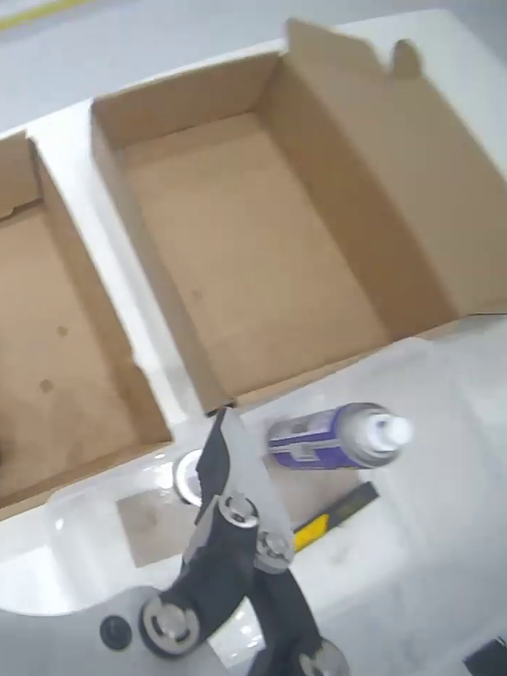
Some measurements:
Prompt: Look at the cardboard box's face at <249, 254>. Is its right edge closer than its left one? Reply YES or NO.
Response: NO

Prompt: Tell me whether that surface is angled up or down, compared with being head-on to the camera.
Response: Up

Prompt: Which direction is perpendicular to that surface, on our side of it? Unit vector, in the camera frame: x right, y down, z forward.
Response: [0.41, -0.32, -0.85]

